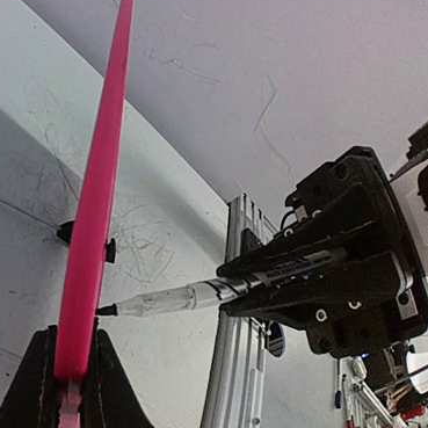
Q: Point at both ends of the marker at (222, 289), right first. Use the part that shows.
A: (345, 251) and (97, 315)
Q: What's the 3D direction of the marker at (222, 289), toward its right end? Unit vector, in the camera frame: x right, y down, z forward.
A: (0.87, -0.15, 0.47)
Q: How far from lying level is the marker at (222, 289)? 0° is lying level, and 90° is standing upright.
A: 34°.
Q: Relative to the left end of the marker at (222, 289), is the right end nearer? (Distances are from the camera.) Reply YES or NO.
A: NO
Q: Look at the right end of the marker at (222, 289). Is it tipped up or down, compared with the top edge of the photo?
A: Up.
